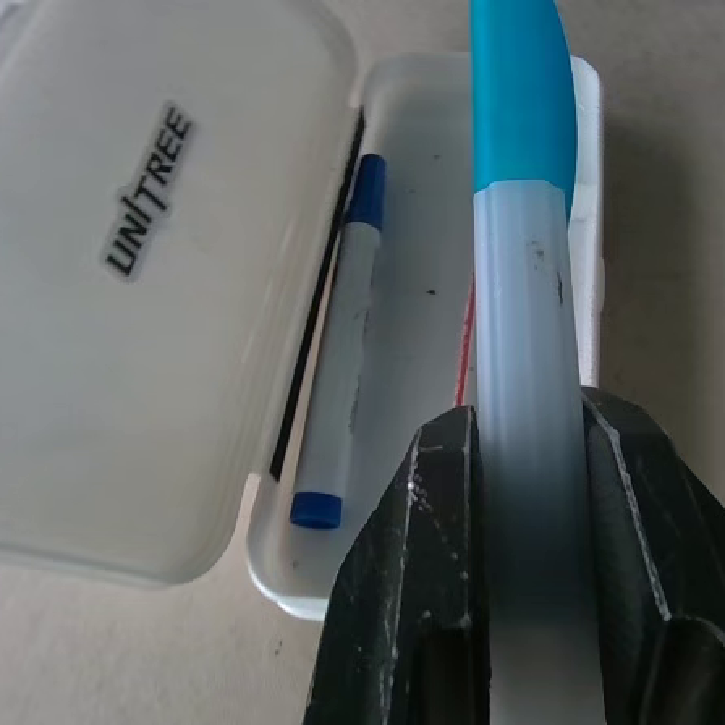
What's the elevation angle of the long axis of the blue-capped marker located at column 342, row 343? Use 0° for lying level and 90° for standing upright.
3°.
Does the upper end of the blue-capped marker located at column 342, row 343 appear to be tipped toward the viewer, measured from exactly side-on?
No.
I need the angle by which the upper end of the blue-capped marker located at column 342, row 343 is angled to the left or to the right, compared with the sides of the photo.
9° to the right.
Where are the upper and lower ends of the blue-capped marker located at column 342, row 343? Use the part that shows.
column 374, row 154 and column 313, row 528
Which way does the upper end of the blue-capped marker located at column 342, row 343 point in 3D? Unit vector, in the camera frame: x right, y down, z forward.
(0.13, -0.90, 0.42)
